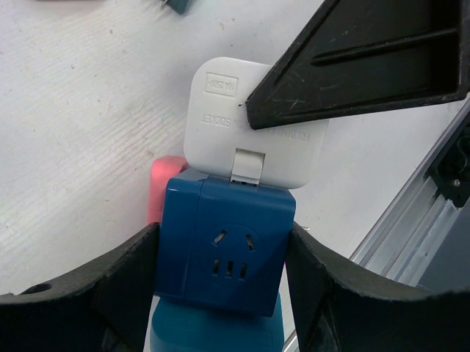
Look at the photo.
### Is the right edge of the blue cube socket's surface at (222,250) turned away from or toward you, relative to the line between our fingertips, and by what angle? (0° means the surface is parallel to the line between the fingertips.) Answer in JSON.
{"direction": "toward", "degrees": 2}

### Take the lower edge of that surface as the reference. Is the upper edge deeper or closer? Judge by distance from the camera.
Closer

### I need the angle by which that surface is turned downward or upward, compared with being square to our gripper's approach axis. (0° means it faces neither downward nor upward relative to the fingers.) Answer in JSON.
{"direction": "up", "degrees": 41}

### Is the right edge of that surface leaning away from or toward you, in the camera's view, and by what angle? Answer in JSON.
{"direction": "toward", "degrees": 5}

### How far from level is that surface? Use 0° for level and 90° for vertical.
28°

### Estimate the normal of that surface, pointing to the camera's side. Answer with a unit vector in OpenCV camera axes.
(-0.04, 0.12, -0.99)

